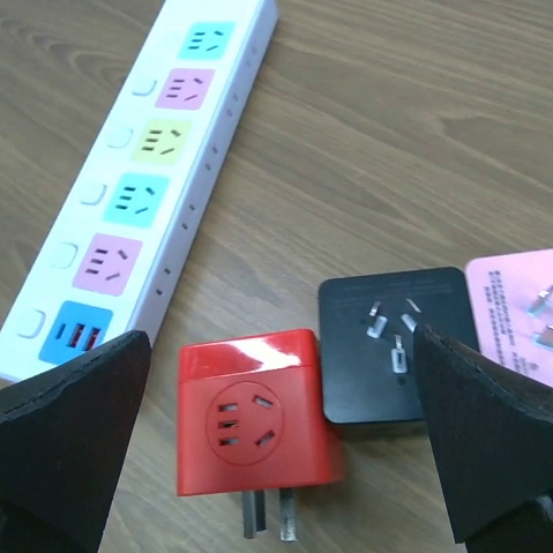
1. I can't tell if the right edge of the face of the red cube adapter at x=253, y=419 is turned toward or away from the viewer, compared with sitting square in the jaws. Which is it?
toward
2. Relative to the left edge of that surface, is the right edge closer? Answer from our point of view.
yep
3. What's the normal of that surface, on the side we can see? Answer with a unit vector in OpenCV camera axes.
[-0.26, -0.38, -0.89]
